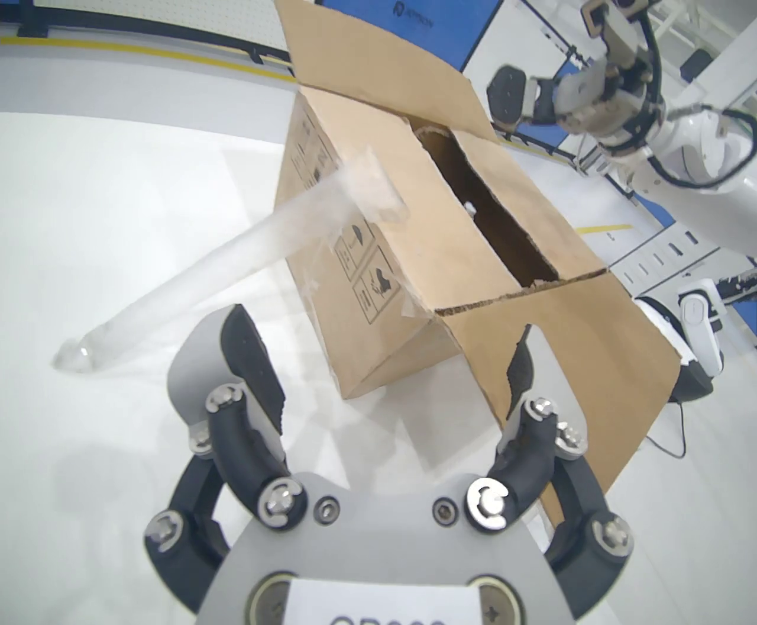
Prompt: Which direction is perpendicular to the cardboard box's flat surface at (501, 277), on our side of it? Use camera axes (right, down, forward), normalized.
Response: (0.41, -0.50, -0.76)

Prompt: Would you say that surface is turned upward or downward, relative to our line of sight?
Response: Up

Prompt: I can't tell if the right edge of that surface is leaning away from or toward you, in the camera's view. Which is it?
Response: Away

